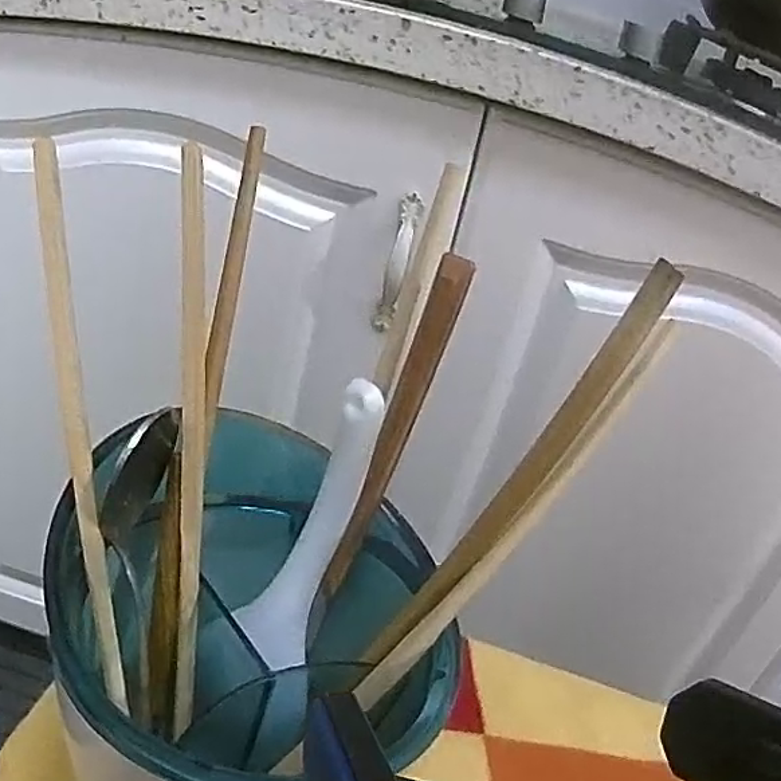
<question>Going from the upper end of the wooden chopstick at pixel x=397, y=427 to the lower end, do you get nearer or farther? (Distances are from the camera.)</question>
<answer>Farther</answer>
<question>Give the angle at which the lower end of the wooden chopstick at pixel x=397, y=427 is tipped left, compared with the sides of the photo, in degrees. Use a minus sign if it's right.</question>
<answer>21</answer>
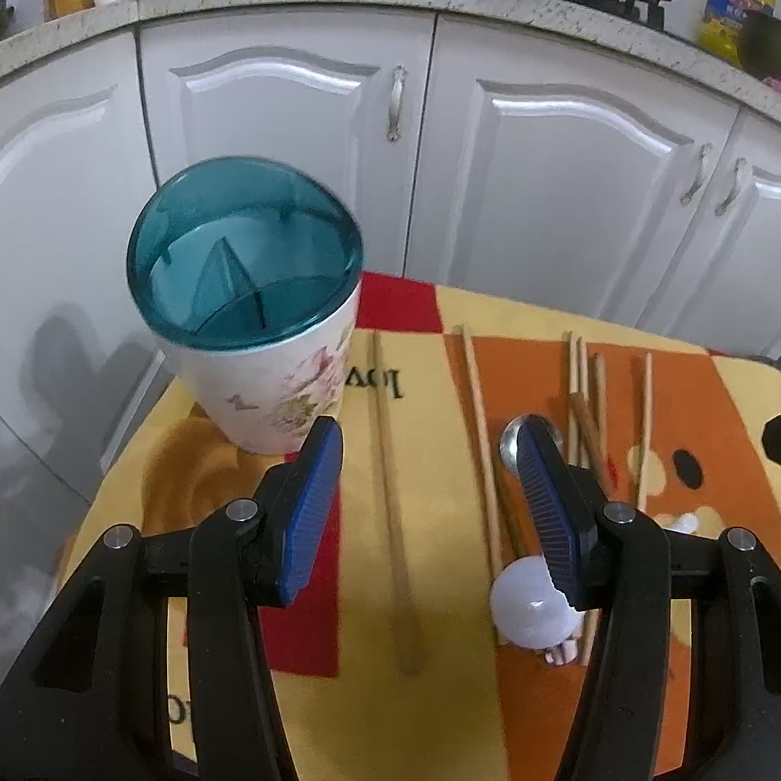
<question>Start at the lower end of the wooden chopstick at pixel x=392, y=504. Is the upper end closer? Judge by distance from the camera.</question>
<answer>No</answer>
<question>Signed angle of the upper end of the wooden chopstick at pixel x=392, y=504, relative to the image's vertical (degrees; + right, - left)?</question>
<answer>-6</answer>
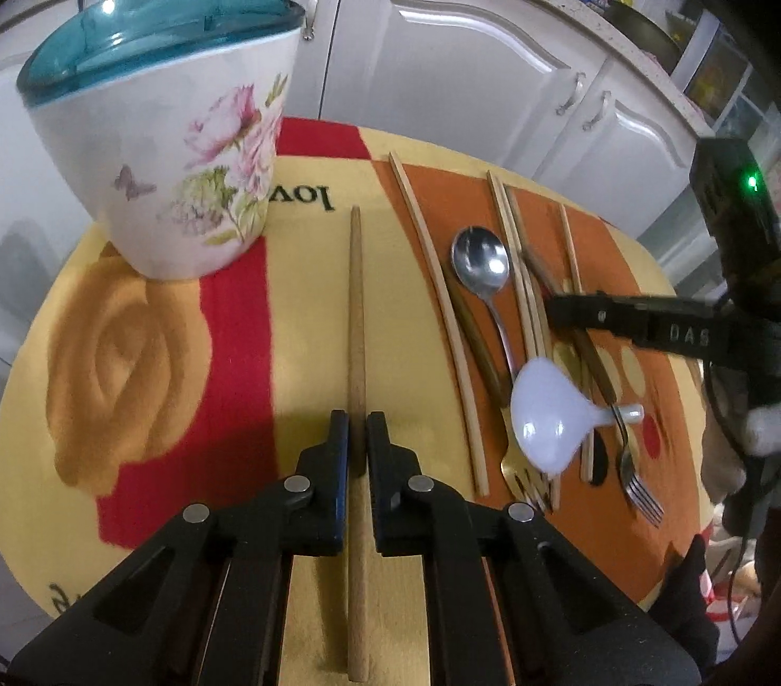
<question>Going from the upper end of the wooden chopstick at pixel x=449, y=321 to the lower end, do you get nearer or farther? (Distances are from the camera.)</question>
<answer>Nearer</answer>
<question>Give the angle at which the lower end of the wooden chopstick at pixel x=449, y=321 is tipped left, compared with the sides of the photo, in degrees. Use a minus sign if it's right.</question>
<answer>-15</answer>
